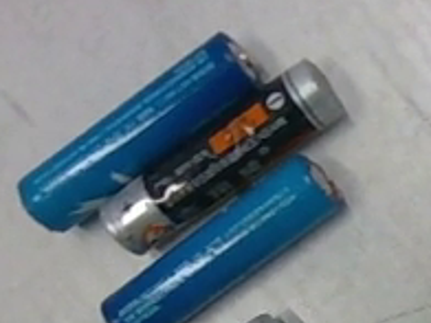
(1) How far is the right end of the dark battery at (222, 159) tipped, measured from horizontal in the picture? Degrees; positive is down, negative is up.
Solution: -35
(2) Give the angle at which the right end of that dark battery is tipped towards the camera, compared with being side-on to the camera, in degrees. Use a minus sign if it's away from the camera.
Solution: 16
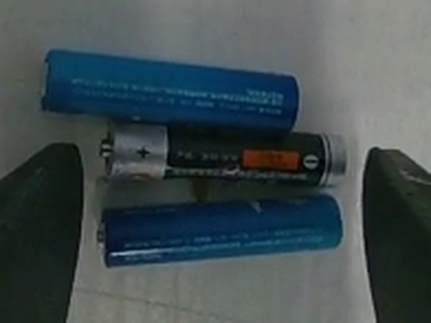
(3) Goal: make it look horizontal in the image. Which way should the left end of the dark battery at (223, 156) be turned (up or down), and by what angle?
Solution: turn it 3 degrees down
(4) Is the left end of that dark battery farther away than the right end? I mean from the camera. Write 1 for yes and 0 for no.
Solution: 0
